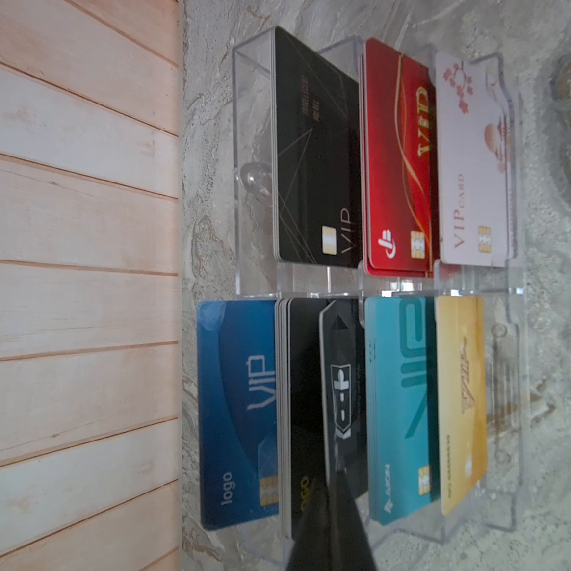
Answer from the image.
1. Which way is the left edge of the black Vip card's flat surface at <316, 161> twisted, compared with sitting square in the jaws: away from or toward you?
Toward me
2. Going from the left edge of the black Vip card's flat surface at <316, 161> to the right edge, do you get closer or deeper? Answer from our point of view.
Deeper
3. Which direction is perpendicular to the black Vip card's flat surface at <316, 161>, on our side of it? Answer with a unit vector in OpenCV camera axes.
[0.59, -0.05, -0.80]
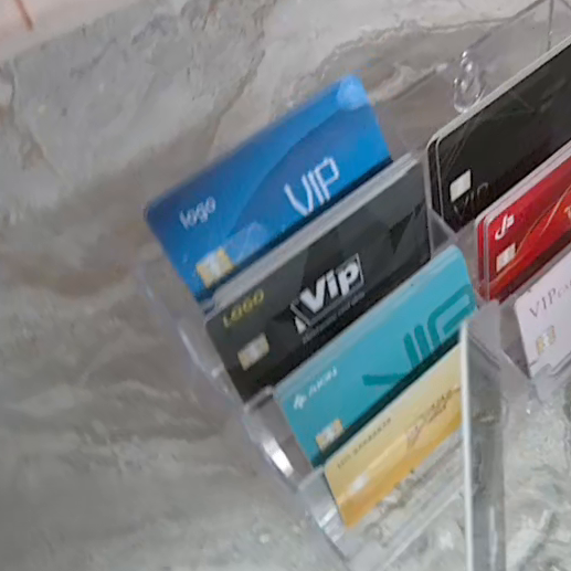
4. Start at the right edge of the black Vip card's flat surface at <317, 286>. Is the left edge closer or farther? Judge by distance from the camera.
Closer
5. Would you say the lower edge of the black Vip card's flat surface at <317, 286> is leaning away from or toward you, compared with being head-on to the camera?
Away from me
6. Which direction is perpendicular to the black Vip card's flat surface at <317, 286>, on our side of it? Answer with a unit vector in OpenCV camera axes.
[0.58, 0.53, -0.62]
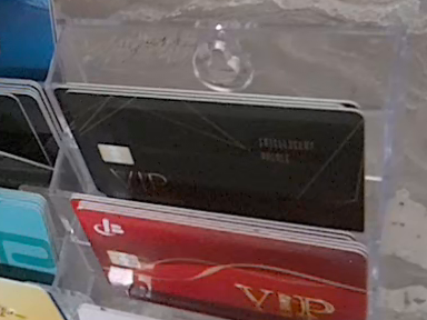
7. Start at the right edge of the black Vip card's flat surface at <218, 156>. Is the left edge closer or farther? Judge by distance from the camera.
Farther
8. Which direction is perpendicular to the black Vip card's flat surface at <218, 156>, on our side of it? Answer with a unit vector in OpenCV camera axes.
[-0.24, 0.79, -0.57]
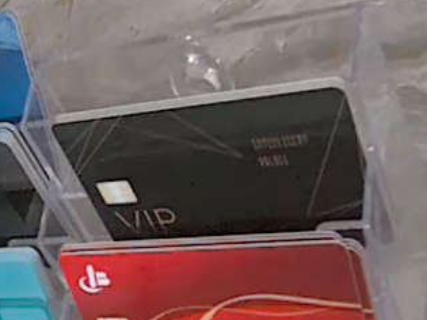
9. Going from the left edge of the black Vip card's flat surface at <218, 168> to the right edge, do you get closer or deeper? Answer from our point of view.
Closer
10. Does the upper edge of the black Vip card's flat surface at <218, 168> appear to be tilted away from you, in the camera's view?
No
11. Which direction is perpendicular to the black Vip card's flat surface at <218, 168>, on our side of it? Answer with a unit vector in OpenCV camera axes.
[-0.25, 0.70, -0.67]
